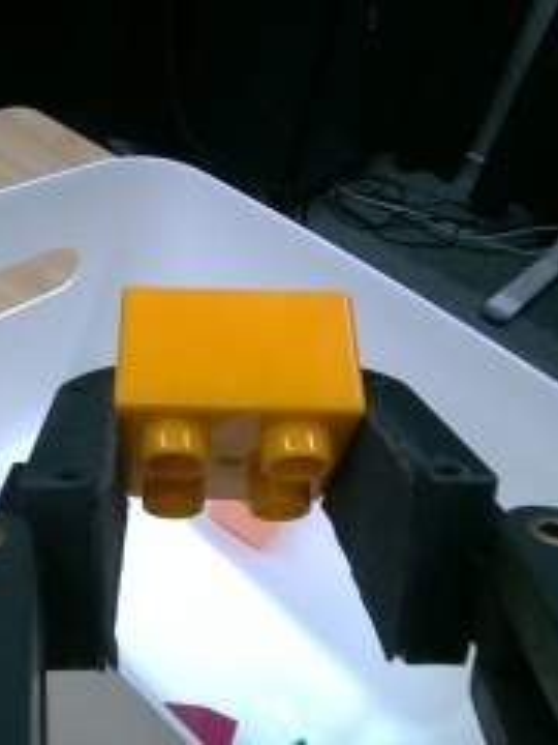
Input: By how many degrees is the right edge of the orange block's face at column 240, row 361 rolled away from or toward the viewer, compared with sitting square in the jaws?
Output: 0°.
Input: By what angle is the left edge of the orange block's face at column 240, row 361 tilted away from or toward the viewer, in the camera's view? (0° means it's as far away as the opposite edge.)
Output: 6° toward the viewer.
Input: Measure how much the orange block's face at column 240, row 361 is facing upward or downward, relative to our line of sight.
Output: 37° upward.
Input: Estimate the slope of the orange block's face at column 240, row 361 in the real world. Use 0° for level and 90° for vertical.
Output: 12°.
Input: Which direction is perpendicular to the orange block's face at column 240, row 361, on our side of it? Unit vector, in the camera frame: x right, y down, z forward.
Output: x=0.13, y=-0.59, z=-0.80
